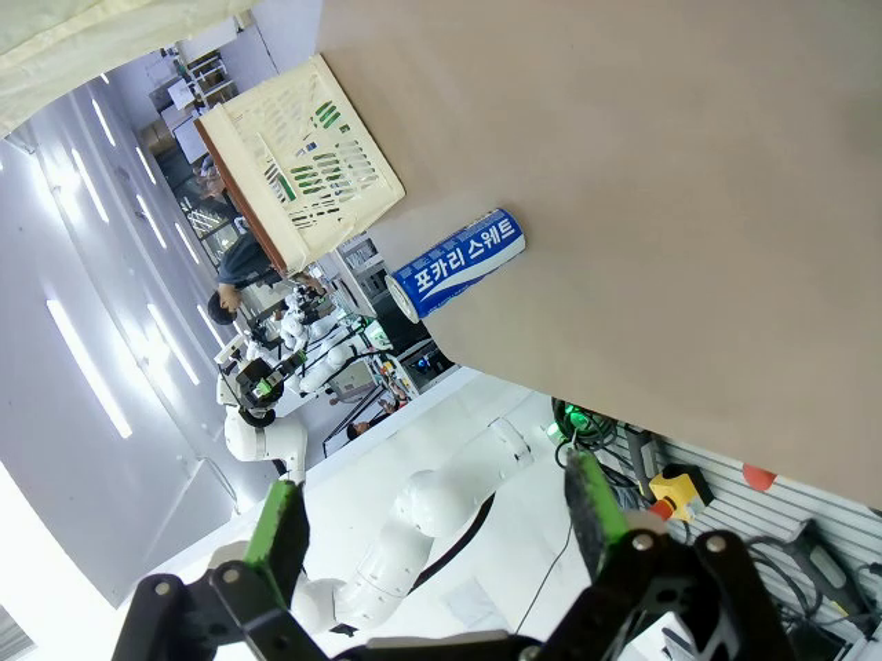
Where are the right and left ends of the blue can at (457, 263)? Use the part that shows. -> (518, 224) and (397, 304)
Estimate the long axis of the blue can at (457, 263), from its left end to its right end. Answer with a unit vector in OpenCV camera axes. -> x=0.80, y=-0.56, z=0.20
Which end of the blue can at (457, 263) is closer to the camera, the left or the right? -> Left.
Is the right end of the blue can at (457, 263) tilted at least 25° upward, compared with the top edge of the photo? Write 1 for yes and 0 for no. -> 1
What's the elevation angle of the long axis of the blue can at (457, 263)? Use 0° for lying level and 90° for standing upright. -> 88°.
